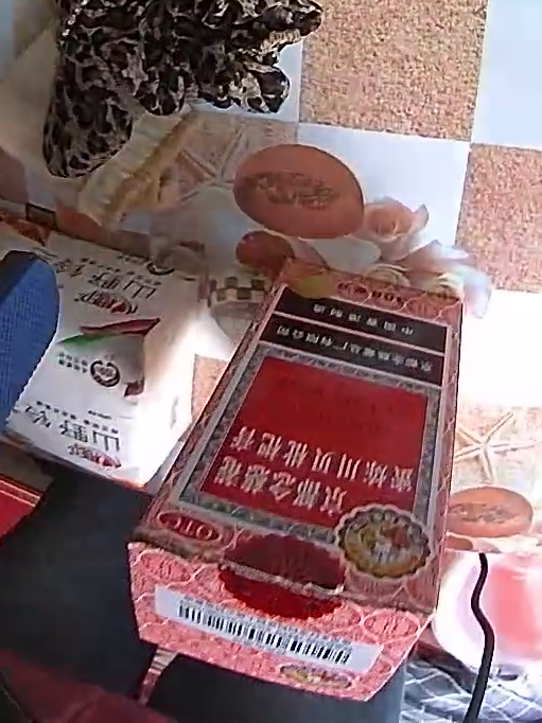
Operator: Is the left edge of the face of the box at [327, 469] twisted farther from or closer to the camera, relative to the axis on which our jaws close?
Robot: closer
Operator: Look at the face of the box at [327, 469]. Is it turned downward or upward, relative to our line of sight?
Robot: up
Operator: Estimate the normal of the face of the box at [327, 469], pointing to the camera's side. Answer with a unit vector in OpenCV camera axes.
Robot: (0.14, -0.72, -0.67)
